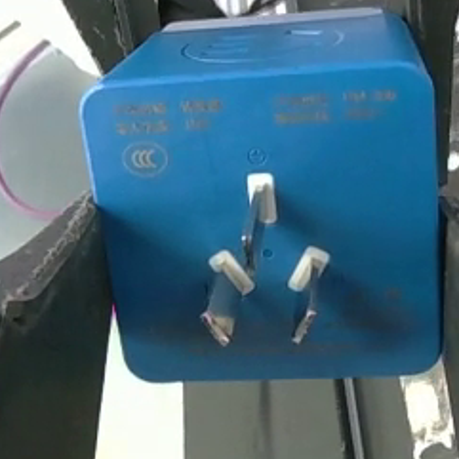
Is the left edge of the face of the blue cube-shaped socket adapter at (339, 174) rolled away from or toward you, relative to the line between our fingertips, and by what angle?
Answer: 2° away from me
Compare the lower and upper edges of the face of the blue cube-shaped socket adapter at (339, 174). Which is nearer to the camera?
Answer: The upper edge
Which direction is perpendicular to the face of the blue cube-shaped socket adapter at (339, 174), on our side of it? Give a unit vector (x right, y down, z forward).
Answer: [-0.11, 0.37, -0.92]
